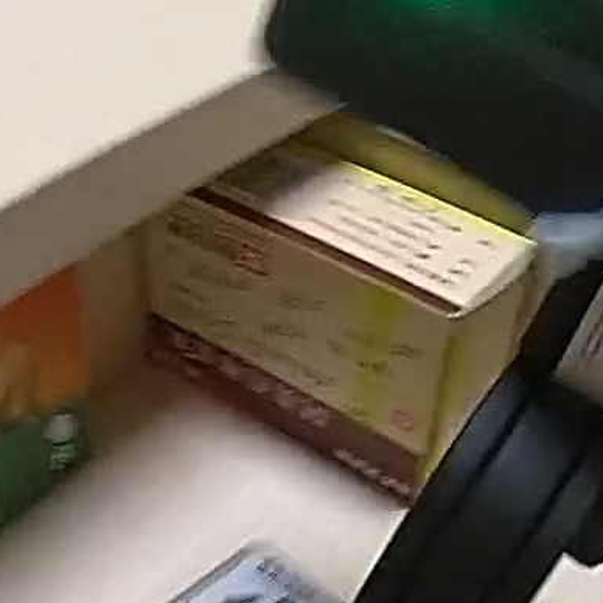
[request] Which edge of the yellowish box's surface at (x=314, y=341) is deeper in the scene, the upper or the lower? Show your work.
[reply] Normal (right, down, forward): (-0.52, 0.46, -0.72)
Result: Lower.
